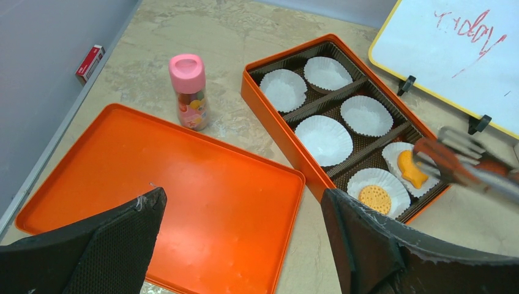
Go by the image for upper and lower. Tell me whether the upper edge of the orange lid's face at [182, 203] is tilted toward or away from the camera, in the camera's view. Away
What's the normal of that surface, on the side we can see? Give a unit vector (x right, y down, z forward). [0.12, -0.46, -0.88]
